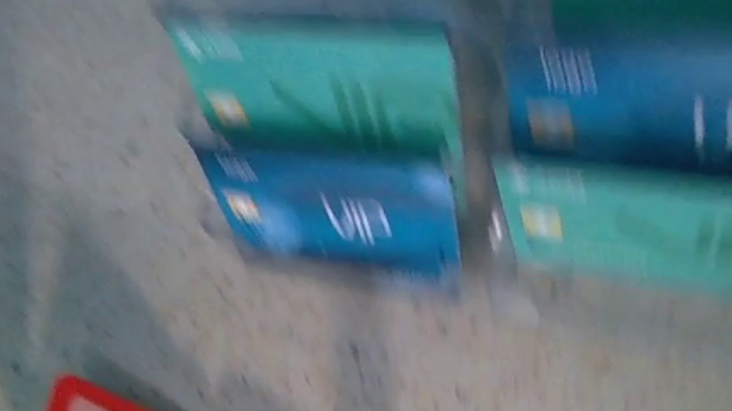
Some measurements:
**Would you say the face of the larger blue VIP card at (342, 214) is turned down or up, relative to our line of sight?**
Down

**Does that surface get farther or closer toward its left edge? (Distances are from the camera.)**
Farther

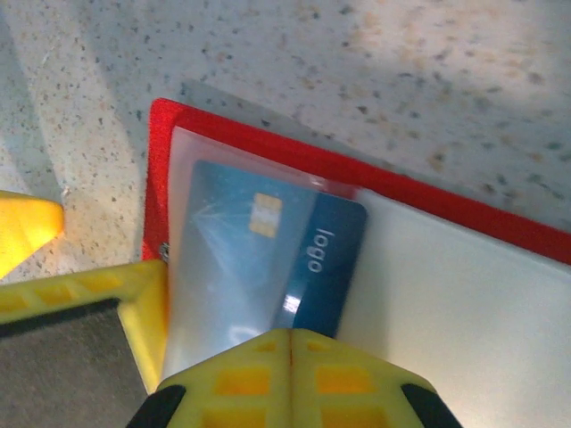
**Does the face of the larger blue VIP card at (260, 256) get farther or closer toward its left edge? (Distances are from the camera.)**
Farther

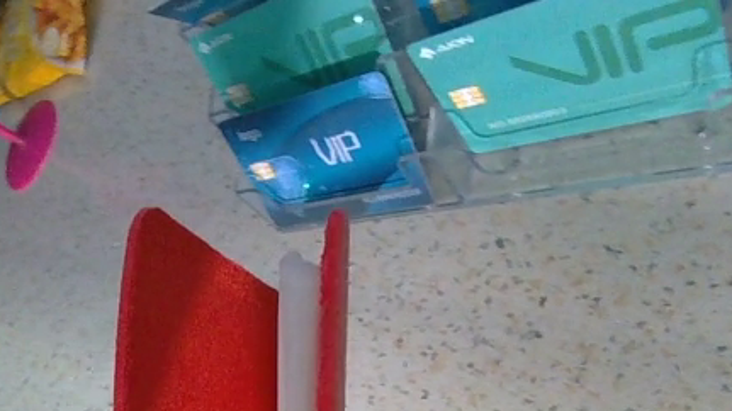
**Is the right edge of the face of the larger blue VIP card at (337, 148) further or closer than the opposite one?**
Closer

